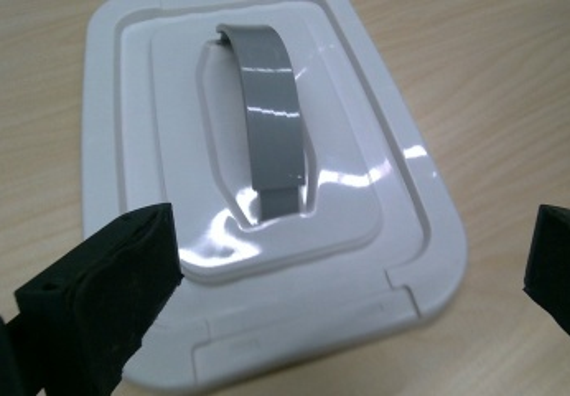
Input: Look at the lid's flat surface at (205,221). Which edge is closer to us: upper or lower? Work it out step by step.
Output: Normal (right, down, forward): [-0.02, -0.47, -0.88]
Result: Lower
